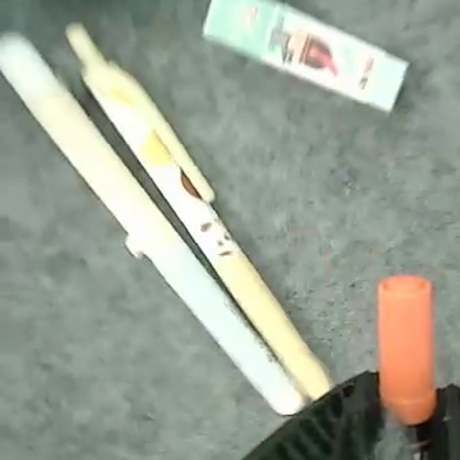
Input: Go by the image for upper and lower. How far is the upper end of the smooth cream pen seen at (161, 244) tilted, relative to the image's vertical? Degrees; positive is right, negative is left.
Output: -38
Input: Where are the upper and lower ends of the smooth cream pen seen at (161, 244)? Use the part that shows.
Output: (0, 36) and (294, 412)
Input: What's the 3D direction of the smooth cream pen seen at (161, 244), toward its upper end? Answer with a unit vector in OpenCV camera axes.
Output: x=-0.57, y=-0.82, z=-0.02
